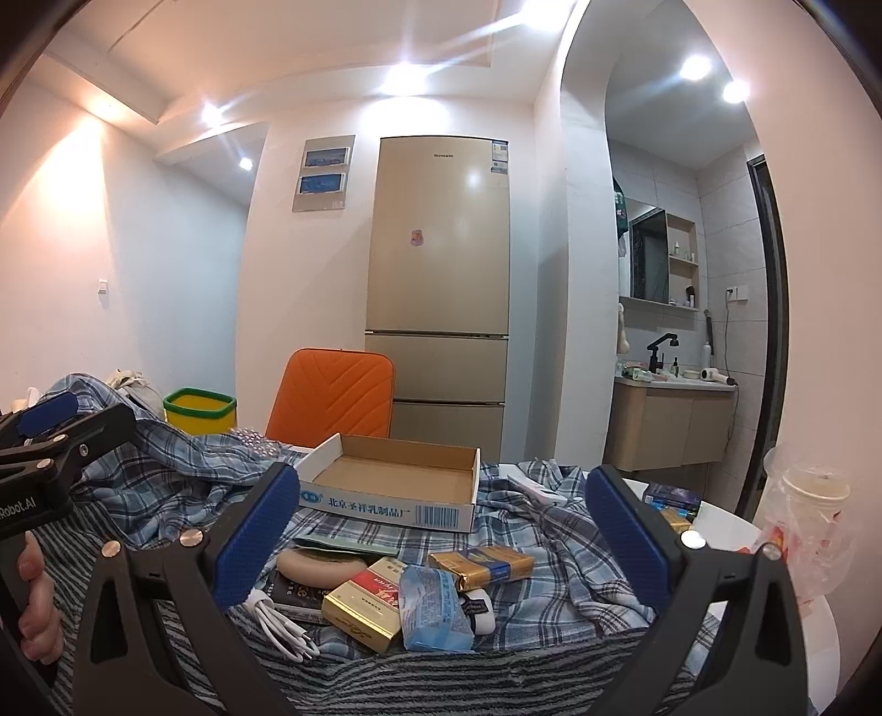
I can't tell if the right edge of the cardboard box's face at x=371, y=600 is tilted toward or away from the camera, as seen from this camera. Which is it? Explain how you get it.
Normal (right, down, forward): x=0.26, y=-0.97, z=-0.01
Result: Away.
